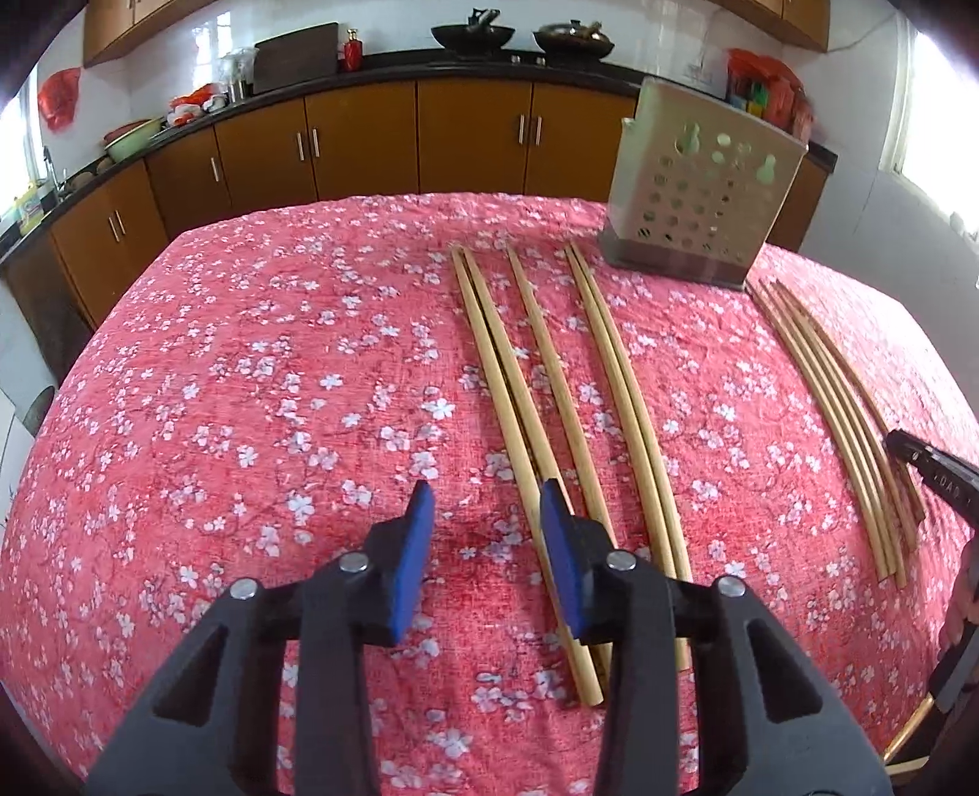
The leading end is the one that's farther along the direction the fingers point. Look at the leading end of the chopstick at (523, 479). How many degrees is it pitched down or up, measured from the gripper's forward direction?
37 degrees up
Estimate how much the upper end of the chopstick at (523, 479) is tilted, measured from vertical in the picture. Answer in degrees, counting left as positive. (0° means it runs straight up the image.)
16
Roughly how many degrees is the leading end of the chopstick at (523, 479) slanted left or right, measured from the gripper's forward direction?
15 degrees left
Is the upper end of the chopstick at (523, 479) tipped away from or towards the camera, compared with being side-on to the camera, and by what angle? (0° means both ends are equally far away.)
37 degrees away from the camera
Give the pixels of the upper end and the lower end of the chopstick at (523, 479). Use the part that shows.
(455, 247) and (587, 707)
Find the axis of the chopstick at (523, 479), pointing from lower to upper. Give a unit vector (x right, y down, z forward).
(-0.21, -0.77, 0.60)
